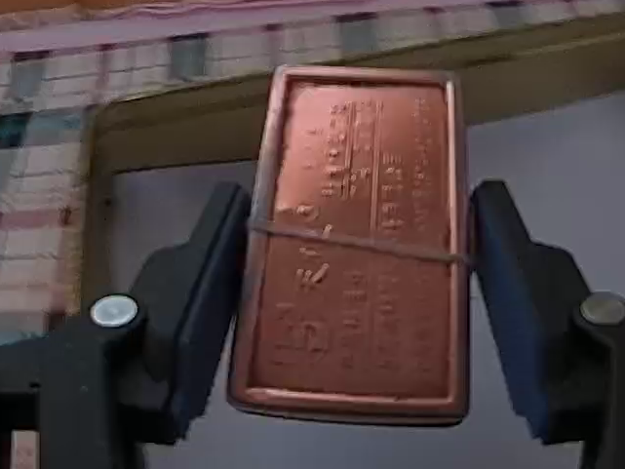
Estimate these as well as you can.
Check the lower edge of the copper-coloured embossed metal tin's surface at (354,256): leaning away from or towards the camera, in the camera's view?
towards the camera
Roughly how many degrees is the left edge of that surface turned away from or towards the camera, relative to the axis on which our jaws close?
away from the camera by 2 degrees
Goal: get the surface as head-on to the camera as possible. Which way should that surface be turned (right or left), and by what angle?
turn it right by 2 degrees
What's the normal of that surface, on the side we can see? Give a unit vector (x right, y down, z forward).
x=-0.09, y=-0.34, z=-0.94
